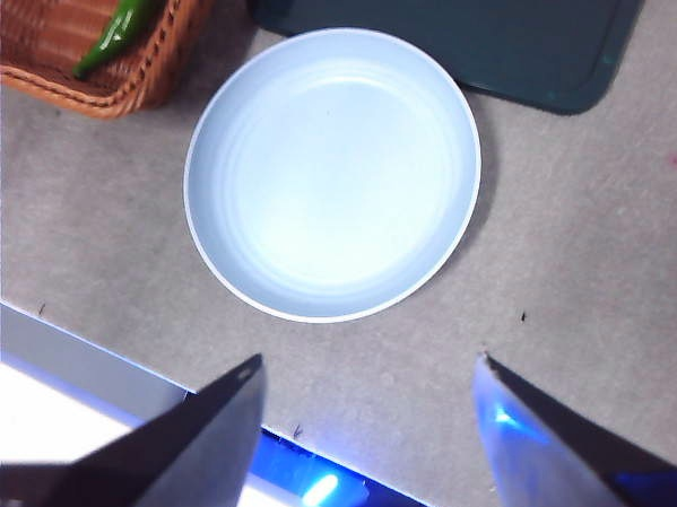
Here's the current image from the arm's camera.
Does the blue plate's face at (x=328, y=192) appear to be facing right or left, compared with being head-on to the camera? left
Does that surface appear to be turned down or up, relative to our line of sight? up
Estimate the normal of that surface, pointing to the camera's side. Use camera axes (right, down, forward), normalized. [-0.25, -0.18, -0.95]
